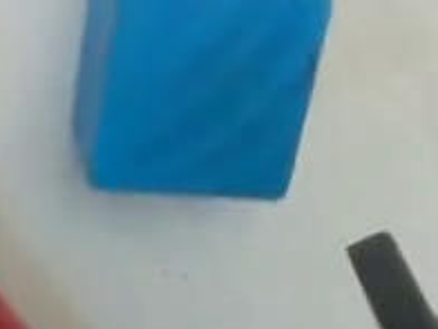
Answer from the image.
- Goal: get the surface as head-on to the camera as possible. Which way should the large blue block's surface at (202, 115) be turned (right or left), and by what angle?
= turn it 9 degrees left
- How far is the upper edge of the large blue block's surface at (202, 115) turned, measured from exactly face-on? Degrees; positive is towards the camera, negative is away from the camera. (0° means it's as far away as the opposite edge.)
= 18
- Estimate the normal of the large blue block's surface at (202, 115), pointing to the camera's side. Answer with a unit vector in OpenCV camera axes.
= [0.16, 0.34, -0.93]
